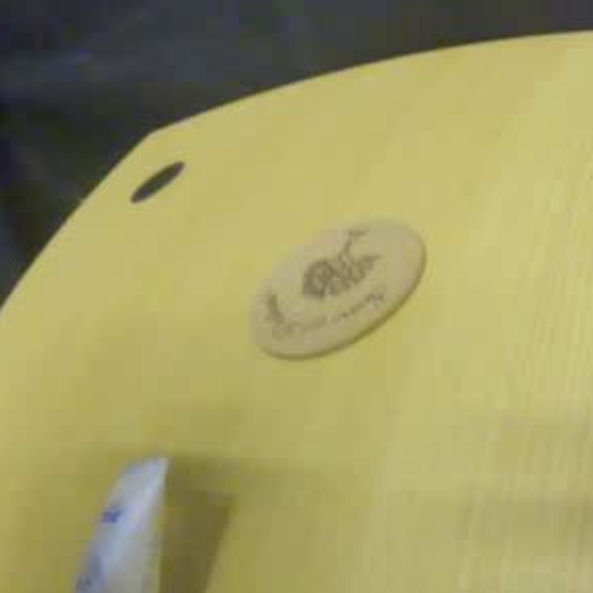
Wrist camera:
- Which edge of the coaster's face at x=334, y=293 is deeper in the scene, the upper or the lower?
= upper
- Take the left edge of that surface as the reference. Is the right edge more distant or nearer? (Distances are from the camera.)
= nearer
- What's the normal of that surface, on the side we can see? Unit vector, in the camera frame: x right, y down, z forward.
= x=-0.49, y=-0.63, z=-0.60
